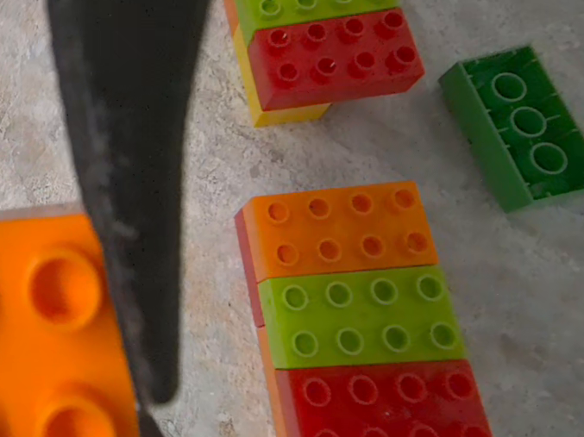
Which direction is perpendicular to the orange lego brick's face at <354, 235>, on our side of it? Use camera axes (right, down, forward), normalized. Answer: (0.22, -0.18, -0.96)
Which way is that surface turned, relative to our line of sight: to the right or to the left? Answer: To the right
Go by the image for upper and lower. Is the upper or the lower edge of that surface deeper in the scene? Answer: The upper edge
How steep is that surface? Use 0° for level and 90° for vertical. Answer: 4 degrees
